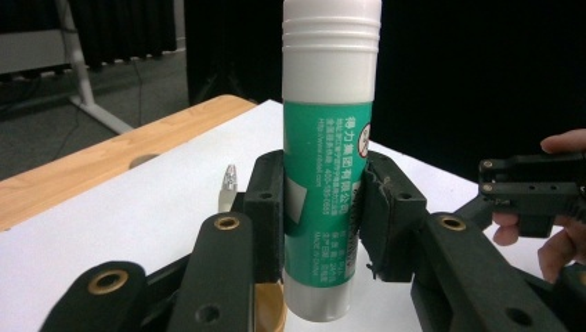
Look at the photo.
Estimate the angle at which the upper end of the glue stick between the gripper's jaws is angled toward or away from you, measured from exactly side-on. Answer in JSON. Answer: {"direction": "toward", "degrees": 18}
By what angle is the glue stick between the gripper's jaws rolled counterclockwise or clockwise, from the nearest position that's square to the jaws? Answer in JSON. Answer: {"direction": "CW", "degrees": 2}
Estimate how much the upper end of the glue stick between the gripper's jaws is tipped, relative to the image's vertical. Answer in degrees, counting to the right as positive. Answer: 3
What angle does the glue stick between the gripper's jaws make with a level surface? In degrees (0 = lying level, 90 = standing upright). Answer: 67°
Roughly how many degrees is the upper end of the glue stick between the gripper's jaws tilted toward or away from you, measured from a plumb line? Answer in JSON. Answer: {"direction": "away", "degrees": 19}
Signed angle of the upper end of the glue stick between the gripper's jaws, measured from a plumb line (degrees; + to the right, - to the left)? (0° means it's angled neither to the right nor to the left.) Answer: -13
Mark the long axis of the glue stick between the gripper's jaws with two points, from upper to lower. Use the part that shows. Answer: [336, 0] and [316, 321]
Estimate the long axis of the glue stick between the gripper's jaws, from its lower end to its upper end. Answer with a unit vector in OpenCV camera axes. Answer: [0.03, -0.97, -0.25]
